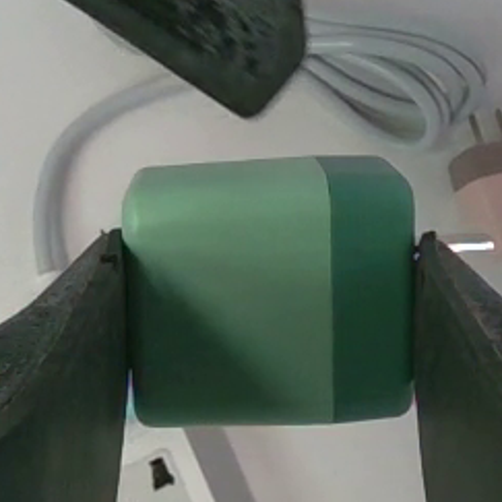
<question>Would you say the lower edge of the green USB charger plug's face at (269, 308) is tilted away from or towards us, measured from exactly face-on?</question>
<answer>away</answer>
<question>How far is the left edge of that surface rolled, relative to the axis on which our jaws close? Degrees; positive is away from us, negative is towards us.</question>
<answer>-3</answer>
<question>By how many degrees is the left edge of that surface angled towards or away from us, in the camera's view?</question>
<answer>2° towards</answer>
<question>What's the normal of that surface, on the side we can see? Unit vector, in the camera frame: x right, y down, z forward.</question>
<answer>(0.02, 0.26, -0.97)</answer>
